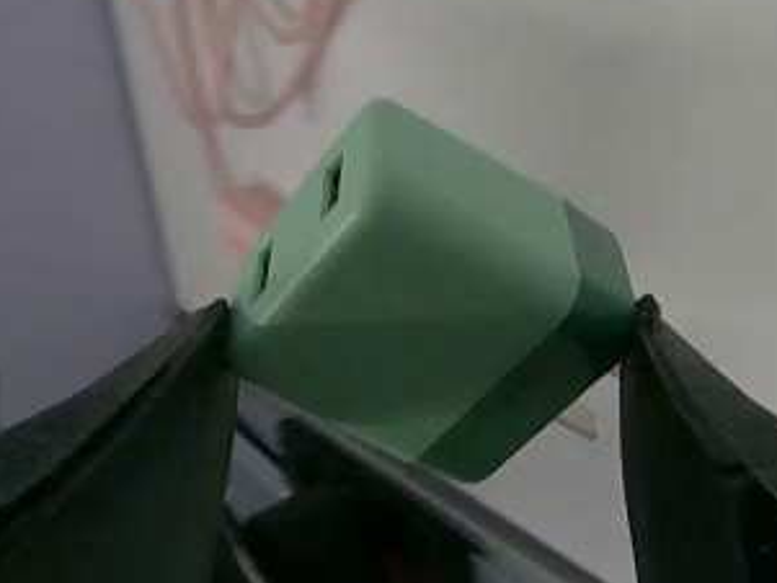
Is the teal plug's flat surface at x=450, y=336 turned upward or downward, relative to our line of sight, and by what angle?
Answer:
down by 45 degrees
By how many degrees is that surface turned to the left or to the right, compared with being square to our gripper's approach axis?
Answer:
right by 2 degrees
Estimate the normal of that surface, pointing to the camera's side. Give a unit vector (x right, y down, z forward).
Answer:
(-0.03, 0.67, -0.74)
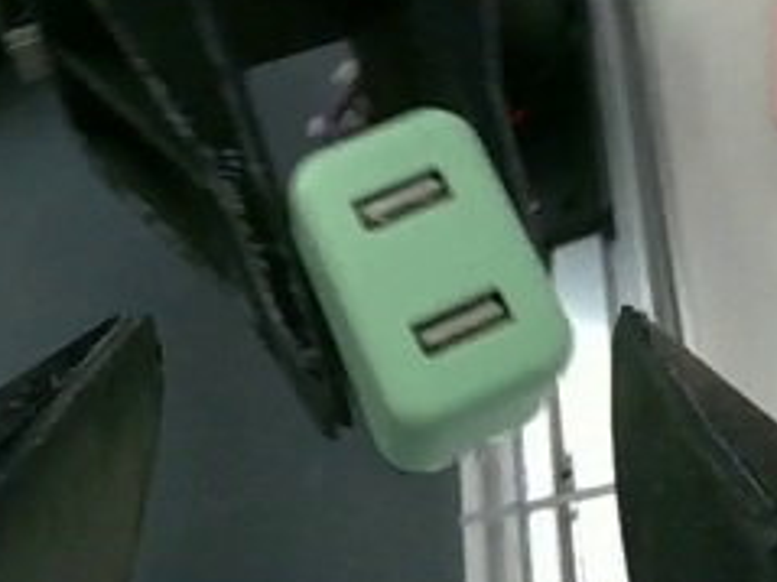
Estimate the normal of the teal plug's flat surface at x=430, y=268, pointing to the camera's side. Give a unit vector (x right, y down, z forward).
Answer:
(-0.01, -0.29, -0.96)
